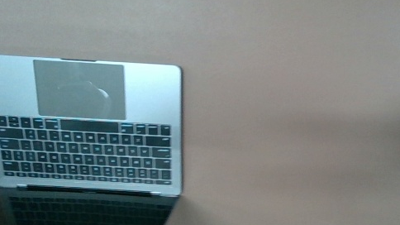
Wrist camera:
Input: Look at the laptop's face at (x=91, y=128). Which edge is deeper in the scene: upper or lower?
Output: Lower.
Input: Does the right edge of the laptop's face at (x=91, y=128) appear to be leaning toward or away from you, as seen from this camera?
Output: Toward.
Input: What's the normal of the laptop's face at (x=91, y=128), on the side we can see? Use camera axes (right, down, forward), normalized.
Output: x=-0.19, y=0.17, z=-0.97
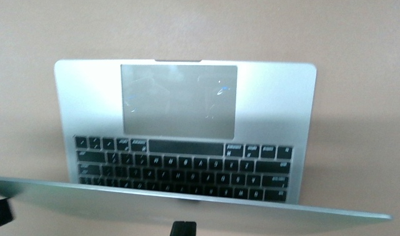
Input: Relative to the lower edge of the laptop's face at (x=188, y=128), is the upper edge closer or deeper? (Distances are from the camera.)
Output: Closer.
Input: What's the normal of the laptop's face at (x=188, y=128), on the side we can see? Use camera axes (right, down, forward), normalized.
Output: x=-0.12, y=0.14, z=-0.98
